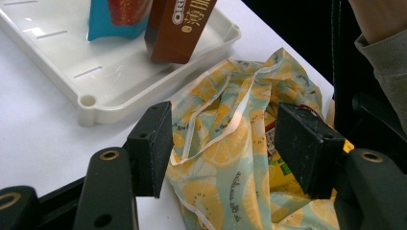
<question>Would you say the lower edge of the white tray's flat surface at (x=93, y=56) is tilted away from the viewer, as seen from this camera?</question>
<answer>Nope.</answer>
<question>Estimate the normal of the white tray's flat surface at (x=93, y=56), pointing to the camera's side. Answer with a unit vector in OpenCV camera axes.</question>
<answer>(0.45, -0.50, -0.74)</answer>
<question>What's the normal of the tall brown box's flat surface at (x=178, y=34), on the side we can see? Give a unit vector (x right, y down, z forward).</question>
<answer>(0.21, 0.83, -0.52)</answer>
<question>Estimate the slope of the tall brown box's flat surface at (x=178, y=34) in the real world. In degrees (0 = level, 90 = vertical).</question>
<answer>86°.</answer>
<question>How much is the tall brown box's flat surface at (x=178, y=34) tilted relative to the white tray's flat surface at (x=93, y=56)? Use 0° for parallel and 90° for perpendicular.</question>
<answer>86°.</answer>
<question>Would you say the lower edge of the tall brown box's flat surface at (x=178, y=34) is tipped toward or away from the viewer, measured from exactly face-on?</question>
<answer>Away.</answer>
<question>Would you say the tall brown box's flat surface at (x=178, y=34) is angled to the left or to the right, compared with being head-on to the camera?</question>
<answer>Right.</answer>
